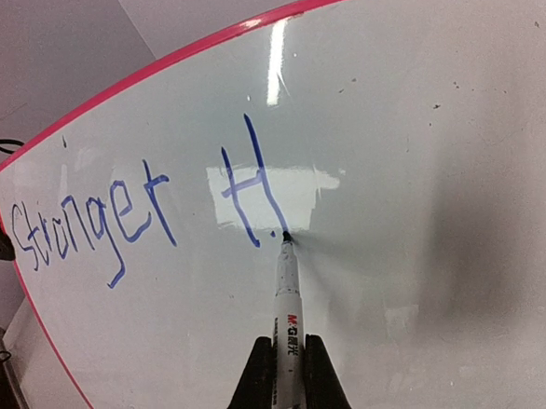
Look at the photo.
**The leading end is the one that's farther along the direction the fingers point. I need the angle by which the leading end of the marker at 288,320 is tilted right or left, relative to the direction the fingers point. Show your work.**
Ends: upper 286,231; lower 290,408
Axis, lower to upper (right, down, forward): (0.03, -0.40, 0.91)
Fingers: (0.05, -0.50, 0.87)
Result: 1 degree left

